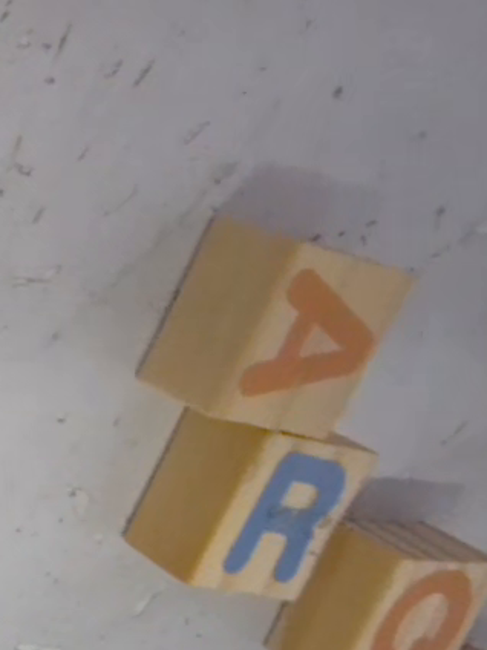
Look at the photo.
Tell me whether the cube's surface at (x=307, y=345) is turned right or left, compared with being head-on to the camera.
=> Right.
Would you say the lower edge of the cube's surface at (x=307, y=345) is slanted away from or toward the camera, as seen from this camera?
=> Away from the camera.
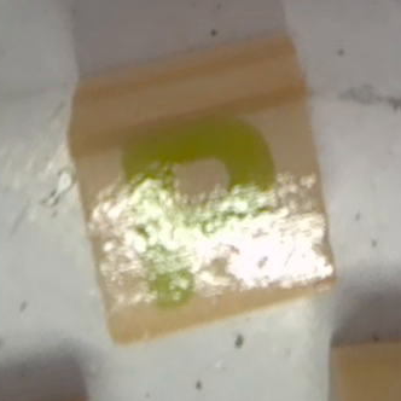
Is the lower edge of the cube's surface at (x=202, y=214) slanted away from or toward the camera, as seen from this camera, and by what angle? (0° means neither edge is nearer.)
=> 35° away from the camera.
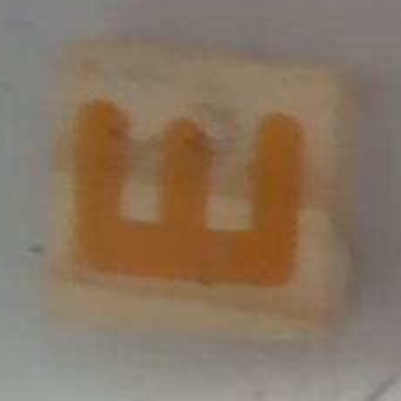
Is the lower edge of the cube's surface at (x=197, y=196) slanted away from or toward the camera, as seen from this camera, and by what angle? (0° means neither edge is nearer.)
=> 6° away from the camera.
